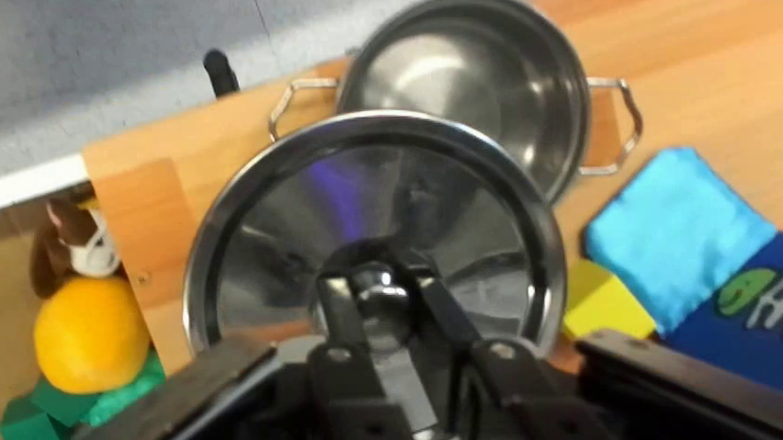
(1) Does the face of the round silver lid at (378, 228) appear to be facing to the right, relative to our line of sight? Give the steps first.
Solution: Normal (right, down, forward): (0.20, 0.25, -0.95)
Result: yes
